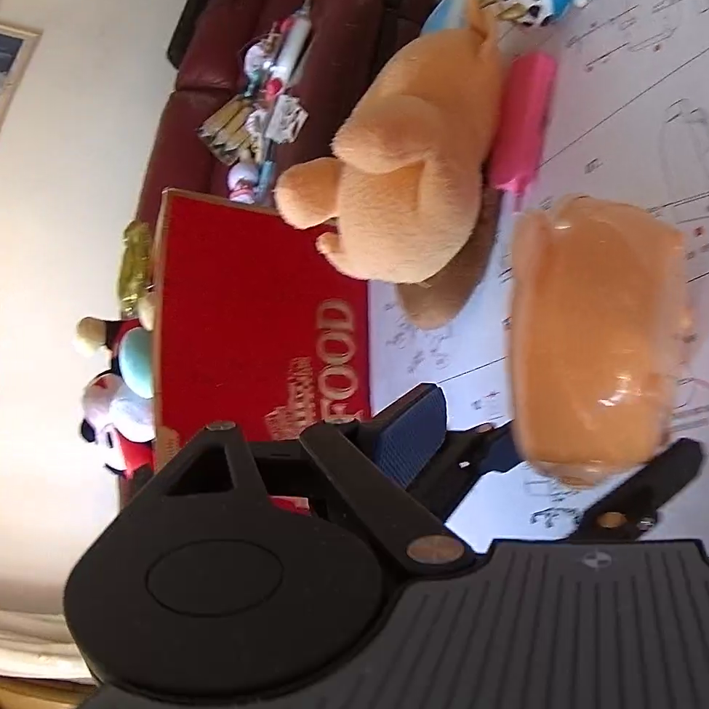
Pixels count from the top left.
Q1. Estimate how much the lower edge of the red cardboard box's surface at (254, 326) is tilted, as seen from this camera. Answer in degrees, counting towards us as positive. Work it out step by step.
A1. Normal (right, down, forward): [0.43, -0.16, -0.89]
Result: 12

